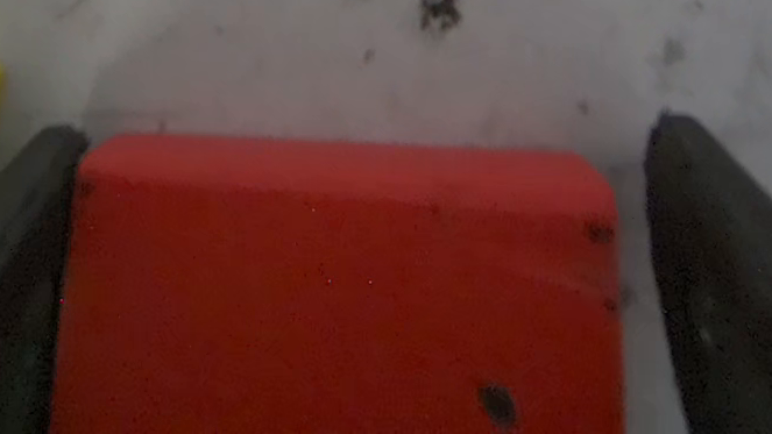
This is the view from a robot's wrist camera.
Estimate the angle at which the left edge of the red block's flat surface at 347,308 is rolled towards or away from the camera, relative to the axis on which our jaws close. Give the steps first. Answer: Normal (right, down, forward): (0.04, 0.34, -0.94)
Line between the fingertips: (1.00, -0.02, 0.03)
Result: 0°
